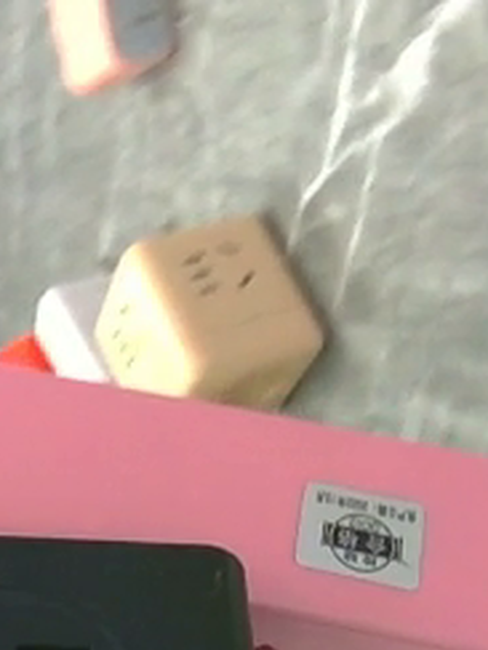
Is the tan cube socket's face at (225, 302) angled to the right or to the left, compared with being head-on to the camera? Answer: to the right
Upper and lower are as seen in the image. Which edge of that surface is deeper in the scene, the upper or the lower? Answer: the upper edge
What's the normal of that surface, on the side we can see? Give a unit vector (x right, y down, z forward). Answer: x=0.34, y=-0.47, z=-0.81
